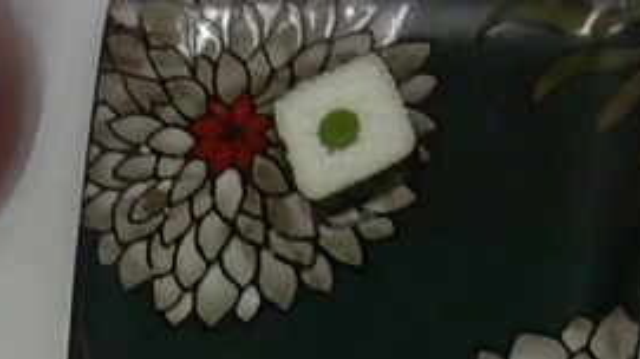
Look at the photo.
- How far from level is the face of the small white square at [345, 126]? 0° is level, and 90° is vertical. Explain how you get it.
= Normal (right, down, forward): (-0.12, -0.35, -0.93)
Up: (-0.08, -0.33, -0.94)
Result: 2 deg
